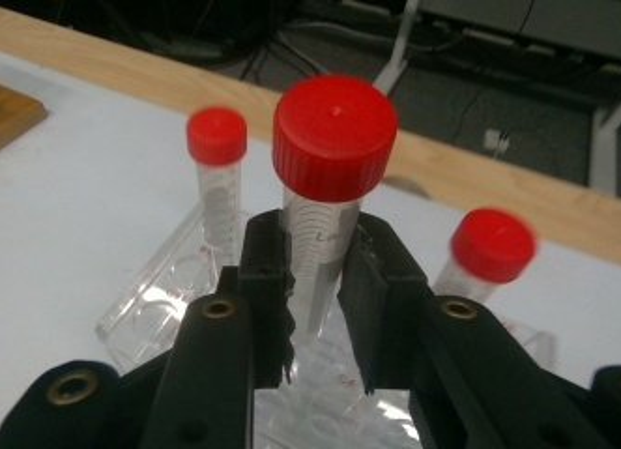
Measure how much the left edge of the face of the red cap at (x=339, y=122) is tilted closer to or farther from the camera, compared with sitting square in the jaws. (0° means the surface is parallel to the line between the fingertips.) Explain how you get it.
Normal (right, down, forward): x=0.06, y=-0.47, z=-0.88
Line between the fingertips: x=1.00, y=0.01, z=0.09
Result: 2° farther from the camera.

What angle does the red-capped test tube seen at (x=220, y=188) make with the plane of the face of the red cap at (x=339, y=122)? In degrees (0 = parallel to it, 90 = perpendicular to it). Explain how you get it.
Ends: upper (x=213, y=107); lower (x=226, y=267)
Axis, lower to upper (right, down, forward): x=0.11, y=-0.65, z=-0.75
Other normal: x=0.06, y=-0.47, z=-0.88
Result: 77°.

